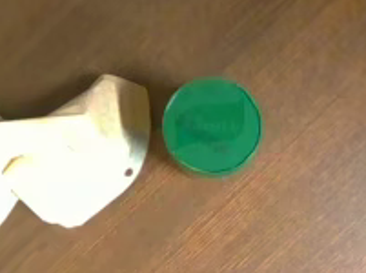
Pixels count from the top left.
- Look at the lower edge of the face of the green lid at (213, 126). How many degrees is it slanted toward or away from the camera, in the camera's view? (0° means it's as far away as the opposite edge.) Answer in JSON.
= {"direction": "toward", "degrees": 9}
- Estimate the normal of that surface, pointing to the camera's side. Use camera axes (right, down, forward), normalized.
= x=-0.03, y=-0.14, z=-0.99
